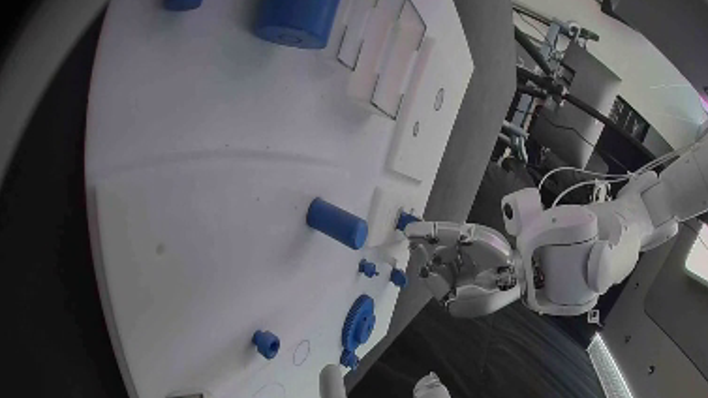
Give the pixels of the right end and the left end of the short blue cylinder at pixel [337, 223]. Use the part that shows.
[365, 238] and [308, 209]
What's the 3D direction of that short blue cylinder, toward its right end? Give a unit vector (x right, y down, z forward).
(0.80, 0.32, -0.51)
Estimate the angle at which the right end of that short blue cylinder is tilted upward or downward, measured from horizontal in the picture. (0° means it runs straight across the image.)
27° down
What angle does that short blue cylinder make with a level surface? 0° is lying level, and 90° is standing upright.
87°
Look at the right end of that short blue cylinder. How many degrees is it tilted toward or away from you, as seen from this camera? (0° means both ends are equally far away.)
32° toward
